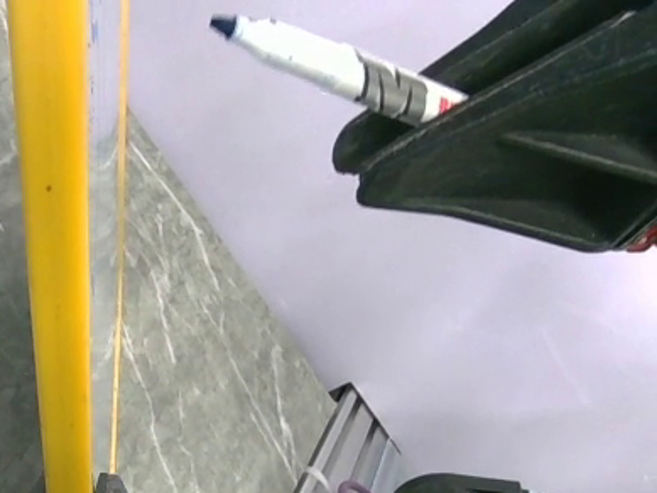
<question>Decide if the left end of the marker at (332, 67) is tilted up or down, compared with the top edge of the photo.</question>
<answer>up</answer>
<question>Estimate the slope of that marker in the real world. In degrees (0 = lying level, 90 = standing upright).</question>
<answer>15°</answer>
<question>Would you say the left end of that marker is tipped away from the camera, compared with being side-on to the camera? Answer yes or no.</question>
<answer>no</answer>
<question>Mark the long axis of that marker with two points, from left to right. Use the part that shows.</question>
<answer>(211, 19) and (455, 116)</answer>
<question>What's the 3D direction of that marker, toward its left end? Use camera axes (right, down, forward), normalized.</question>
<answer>(-0.71, -0.18, -0.68)</answer>
